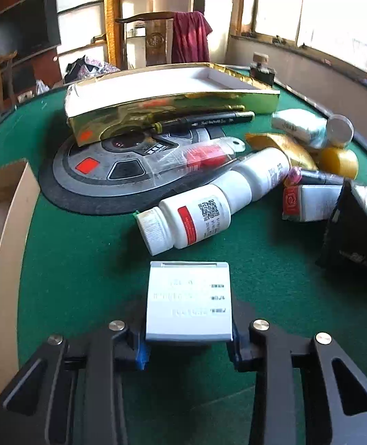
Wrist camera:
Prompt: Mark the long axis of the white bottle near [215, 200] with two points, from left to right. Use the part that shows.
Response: [145, 245] and [286, 156]

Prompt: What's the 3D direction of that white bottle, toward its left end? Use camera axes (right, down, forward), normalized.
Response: [-0.78, 0.51, -0.36]

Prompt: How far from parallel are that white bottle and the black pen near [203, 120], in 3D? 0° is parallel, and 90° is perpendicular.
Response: 14°.

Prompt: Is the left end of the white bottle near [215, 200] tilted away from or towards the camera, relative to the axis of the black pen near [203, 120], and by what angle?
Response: Towards the camera by 7°.

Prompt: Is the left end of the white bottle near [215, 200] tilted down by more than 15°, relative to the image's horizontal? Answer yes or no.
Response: Yes.

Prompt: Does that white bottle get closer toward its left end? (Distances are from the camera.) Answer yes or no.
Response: Yes.

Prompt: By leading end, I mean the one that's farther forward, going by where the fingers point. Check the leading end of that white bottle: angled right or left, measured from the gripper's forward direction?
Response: Right.

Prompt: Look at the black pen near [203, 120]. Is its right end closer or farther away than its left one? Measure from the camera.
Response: Farther away.

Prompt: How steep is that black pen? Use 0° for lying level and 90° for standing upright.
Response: 0°.

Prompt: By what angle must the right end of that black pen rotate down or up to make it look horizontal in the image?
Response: Turn it down by 8°.

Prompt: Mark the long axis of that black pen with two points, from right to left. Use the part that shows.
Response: [254, 115] and [152, 130]

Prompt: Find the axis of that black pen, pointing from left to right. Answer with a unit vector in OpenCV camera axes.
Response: [0.91, -0.32, 0.26]

